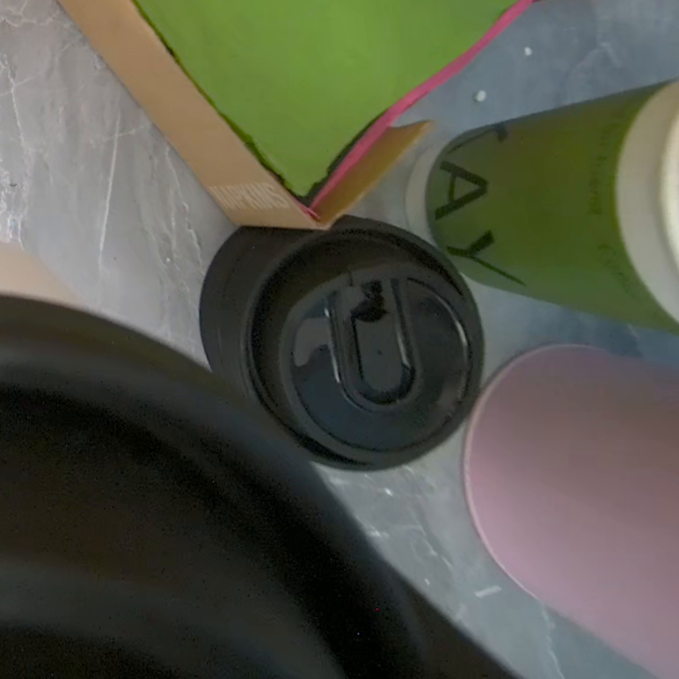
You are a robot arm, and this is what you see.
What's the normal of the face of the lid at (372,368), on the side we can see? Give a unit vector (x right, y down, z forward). (0.46, 0.27, -0.85)
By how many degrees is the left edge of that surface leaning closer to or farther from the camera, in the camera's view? 30° closer to the camera
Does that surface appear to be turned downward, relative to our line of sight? yes
